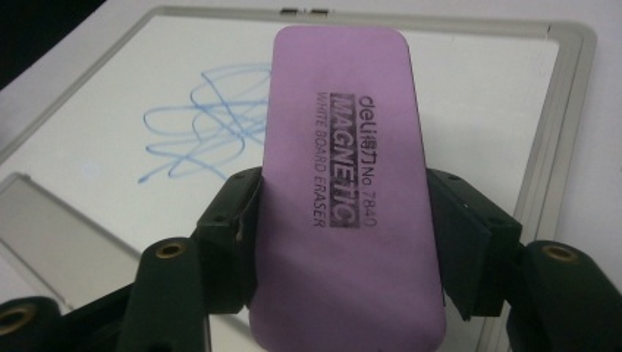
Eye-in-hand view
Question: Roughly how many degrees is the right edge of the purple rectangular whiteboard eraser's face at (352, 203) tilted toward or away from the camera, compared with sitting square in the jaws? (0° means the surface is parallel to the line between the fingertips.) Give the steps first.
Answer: Normal (right, down, forward): [-0.03, -0.34, -0.94]
Line between the fingertips: [1.00, 0.01, 0.01]
Result: 2 degrees toward

